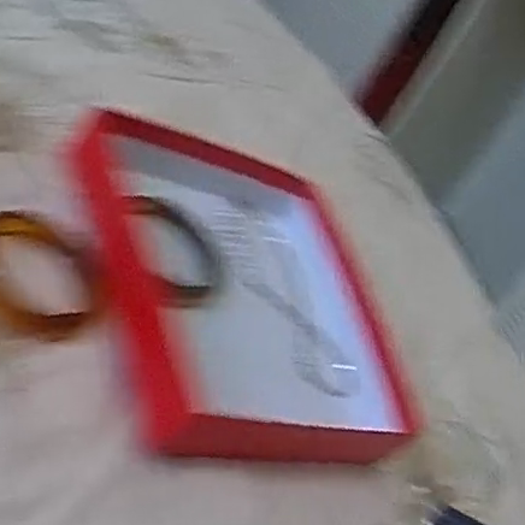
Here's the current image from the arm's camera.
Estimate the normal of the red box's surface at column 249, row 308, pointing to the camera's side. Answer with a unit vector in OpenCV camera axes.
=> x=0.64, y=-0.60, z=-0.49
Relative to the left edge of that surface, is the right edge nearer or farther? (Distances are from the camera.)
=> farther
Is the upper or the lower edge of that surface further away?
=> the upper edge
